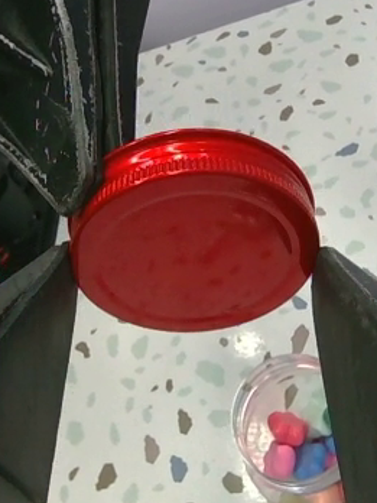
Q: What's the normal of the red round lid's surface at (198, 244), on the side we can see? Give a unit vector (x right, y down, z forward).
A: (0.07, 0.71, -0.70)
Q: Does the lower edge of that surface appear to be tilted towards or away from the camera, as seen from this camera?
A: Away
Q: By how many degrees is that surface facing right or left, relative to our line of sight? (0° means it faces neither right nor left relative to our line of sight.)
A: 6 degrees right
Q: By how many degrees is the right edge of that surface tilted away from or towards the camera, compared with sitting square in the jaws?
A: 5 degrees away
